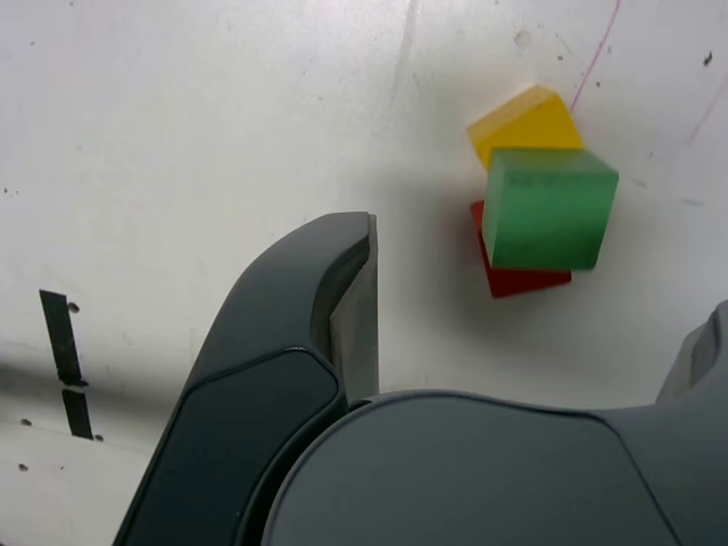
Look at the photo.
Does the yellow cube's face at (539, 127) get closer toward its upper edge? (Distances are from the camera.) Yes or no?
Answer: Yes.
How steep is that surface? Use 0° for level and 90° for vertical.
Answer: 1°.
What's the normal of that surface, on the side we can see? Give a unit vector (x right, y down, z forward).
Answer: x=-0.14, y=0.46, z=-0.88
